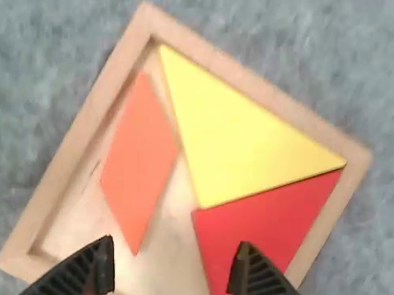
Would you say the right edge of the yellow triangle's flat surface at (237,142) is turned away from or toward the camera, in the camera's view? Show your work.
Normal (right, down, forward): (0.28, -0.09, -0.96)
Result: away
